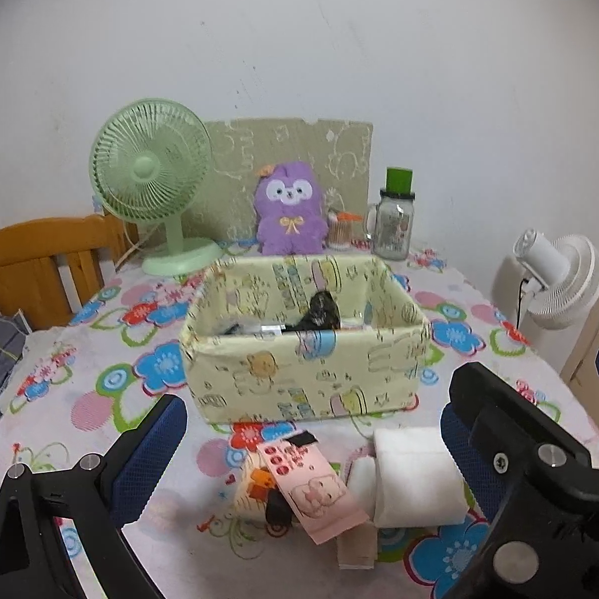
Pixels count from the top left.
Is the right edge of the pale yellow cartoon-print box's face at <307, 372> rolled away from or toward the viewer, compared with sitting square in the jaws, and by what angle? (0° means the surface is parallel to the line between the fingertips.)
8 deg away from the viewer
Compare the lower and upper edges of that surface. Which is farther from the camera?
the lower edge
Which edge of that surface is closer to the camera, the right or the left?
the left edge
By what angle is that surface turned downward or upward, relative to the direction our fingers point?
17 deg downward
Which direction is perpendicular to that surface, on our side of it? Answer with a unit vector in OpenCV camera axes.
[0.12, 0.50, -0.86]
